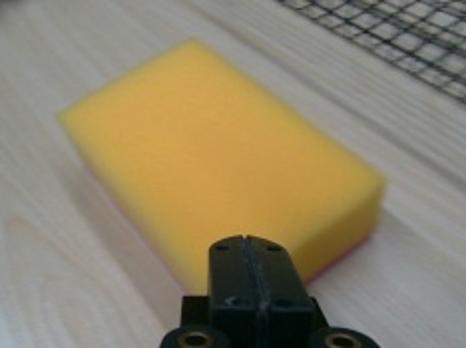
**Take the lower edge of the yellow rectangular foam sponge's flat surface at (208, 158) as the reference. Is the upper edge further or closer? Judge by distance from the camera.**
Further

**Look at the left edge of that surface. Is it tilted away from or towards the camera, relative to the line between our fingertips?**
Away

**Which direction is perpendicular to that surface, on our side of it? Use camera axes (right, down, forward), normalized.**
x=-0.09, y=-0.63, z=-0.77

